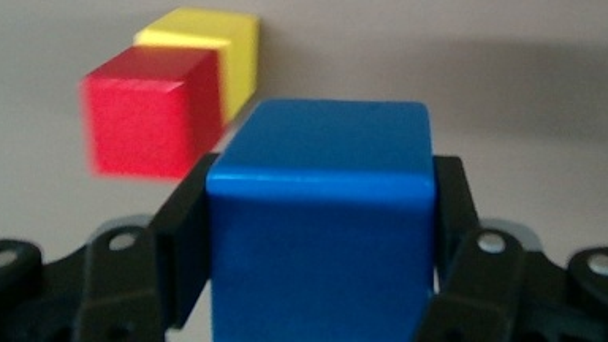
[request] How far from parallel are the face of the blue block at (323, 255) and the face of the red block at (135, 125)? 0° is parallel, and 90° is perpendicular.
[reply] 8°
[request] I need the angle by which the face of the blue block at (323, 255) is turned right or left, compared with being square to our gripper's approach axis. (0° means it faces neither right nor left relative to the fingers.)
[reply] Left by 4°
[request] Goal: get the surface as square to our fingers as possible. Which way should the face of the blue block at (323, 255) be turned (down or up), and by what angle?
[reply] 0°
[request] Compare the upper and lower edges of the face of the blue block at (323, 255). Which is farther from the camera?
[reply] The lower edge
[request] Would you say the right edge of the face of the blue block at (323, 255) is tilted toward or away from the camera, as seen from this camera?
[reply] Toward the camera
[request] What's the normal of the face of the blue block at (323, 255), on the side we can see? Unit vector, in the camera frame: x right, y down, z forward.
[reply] [-0.17, 0.43, -0.89]
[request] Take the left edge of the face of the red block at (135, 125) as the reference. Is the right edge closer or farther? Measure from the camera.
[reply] Closer
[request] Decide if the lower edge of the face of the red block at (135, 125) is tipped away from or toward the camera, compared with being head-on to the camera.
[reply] Away from the camera
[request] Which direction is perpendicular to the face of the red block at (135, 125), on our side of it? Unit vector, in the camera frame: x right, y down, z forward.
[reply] [-0.18, 0.54, -0.82]
